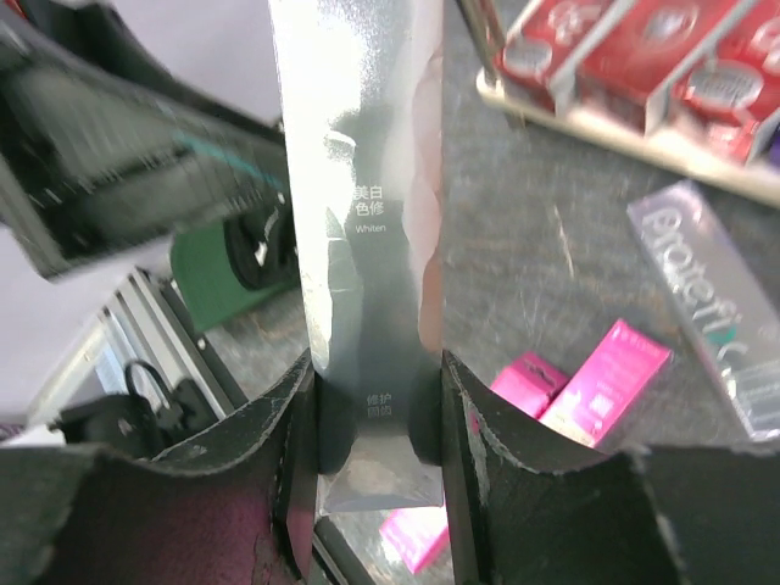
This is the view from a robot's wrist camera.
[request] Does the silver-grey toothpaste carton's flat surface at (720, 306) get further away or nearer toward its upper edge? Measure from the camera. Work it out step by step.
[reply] Normal (right, down, forward): x=-0.48, y=-0.29, z=-0.83
Result: Further away.
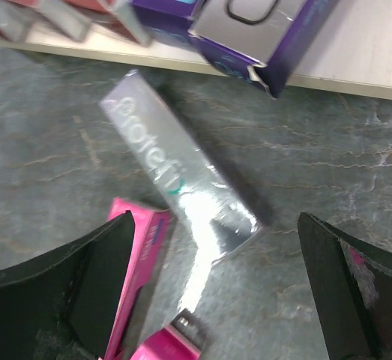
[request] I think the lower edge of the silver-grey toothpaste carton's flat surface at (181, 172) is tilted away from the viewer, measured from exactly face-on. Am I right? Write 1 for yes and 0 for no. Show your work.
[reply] Normal (right, down, forward): x=-0.38, y=-0.13, z=-0.92
Result: 0
